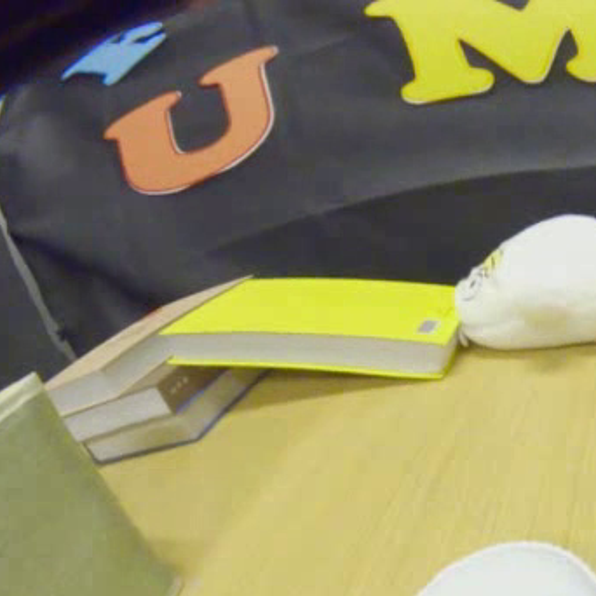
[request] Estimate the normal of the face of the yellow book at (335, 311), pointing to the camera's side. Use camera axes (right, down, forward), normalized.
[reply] [-0.08, -0.93, -0.36]
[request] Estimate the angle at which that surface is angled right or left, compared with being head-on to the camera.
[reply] Left by 6°
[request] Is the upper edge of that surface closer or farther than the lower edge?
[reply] Farther
